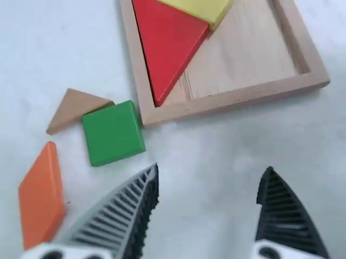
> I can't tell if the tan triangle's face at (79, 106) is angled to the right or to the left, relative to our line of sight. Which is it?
Left.
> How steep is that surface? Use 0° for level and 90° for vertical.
7°.
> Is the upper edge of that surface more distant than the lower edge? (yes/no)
Yes.
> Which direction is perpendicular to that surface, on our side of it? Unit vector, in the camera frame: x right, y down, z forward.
[-0.14, -0.38, -0.92]
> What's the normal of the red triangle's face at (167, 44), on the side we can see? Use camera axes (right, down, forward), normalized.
[-0.13, -0.29, -0.95]
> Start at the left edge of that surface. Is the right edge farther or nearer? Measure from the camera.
Nearer.
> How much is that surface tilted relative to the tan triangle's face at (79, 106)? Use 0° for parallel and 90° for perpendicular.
6°.
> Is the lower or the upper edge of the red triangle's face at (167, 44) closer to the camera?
Lower.
